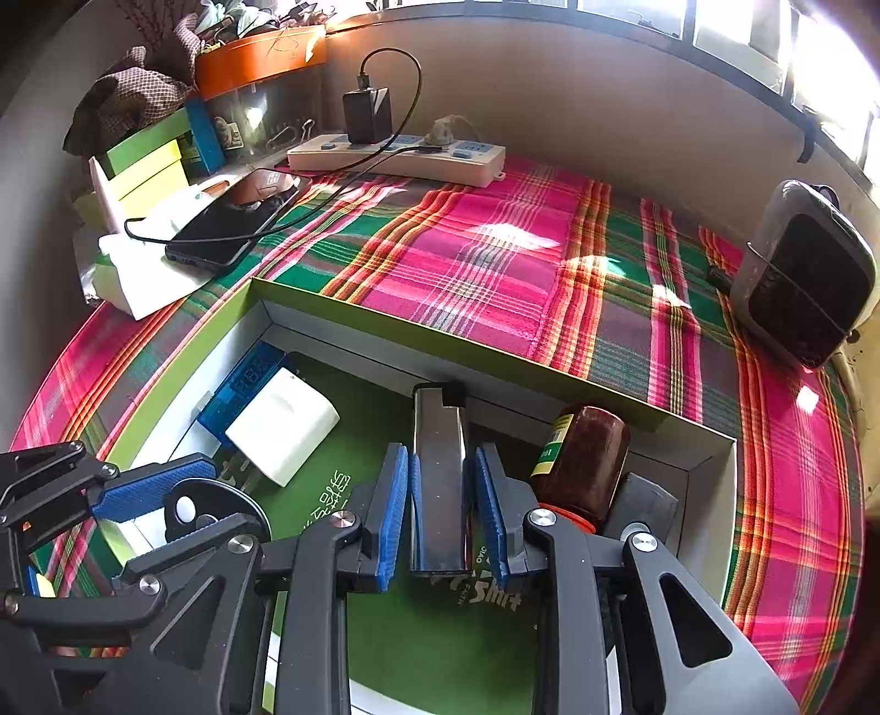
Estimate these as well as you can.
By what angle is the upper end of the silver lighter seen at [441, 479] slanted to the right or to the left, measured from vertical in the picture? 1 degree left
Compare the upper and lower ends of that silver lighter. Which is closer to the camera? lower
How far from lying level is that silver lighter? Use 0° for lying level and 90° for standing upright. 3 degrees
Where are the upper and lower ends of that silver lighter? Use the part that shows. [440, 381] and [442, 575]
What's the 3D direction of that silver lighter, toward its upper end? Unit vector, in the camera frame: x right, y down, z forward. (-0.01, -0.82, 0.57)
